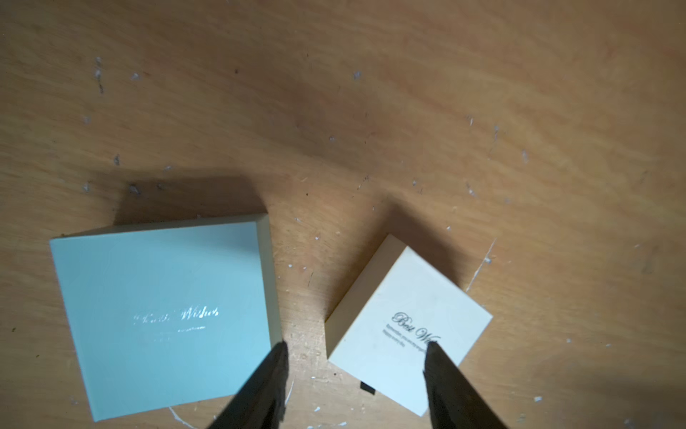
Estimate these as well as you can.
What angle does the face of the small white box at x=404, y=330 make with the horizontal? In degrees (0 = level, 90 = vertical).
1 degree
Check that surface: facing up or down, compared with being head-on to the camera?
Down
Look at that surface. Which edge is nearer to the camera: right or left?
Left
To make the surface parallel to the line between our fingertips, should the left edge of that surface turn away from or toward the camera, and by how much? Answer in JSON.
{"turn": "away", "degrees": 9}
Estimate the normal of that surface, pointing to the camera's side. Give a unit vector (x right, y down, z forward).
x=0.14, y=0.13, z=-0.98
